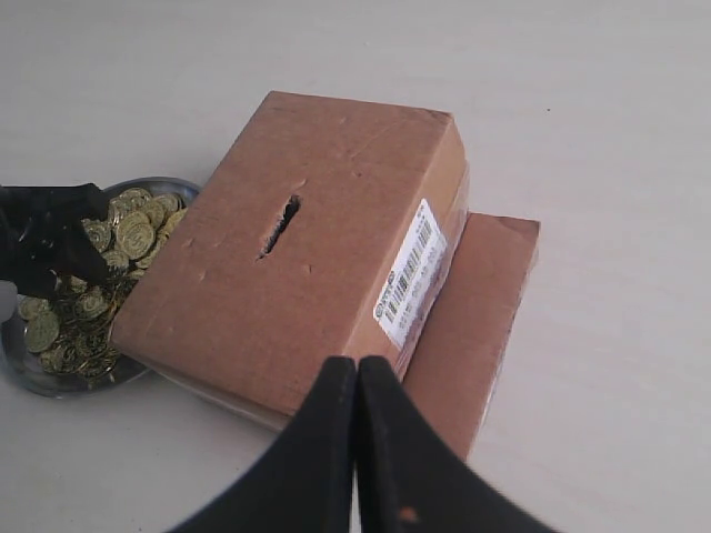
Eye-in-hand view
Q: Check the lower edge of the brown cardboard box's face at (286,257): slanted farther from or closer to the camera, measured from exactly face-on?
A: Closer.
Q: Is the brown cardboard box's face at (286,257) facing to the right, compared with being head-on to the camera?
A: No.
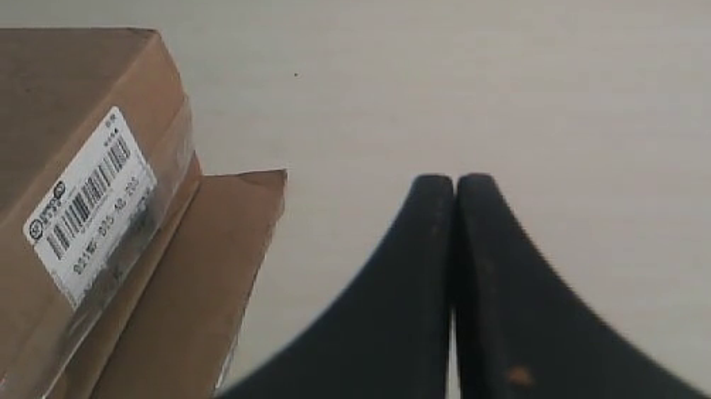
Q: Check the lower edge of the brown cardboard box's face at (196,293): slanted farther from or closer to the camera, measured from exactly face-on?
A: Closer.
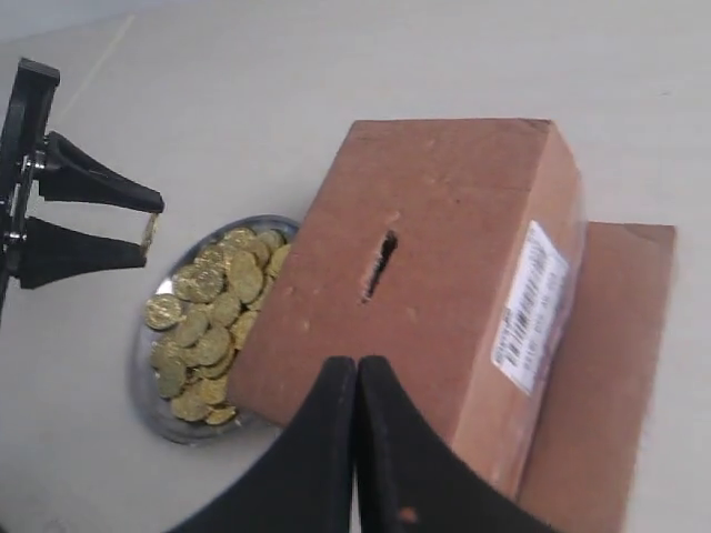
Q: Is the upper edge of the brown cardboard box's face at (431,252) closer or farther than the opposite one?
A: Farther.
